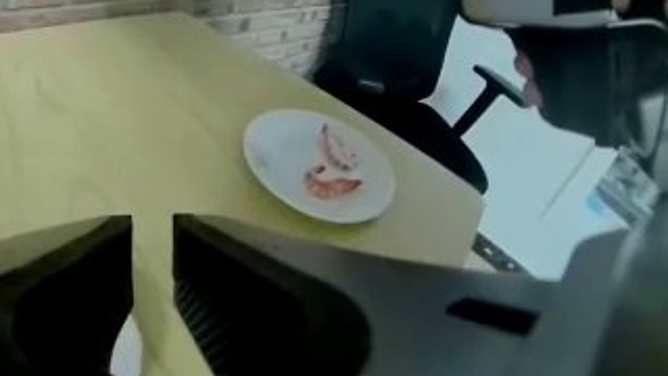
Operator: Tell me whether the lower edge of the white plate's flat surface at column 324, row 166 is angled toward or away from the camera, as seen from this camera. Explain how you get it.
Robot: Normal (right, down, forward): x=0.36, y=-0.64, z=-0.68
Result: Toward
